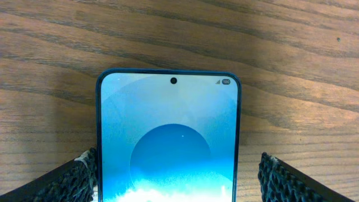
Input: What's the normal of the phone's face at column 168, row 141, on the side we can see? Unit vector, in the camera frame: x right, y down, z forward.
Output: x=0.16, y=0.07, z=-0.98
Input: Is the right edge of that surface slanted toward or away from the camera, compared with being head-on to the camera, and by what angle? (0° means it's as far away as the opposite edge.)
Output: 6 degrees away
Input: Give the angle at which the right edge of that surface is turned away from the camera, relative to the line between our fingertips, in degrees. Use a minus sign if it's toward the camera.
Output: 10
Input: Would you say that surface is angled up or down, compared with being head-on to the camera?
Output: down
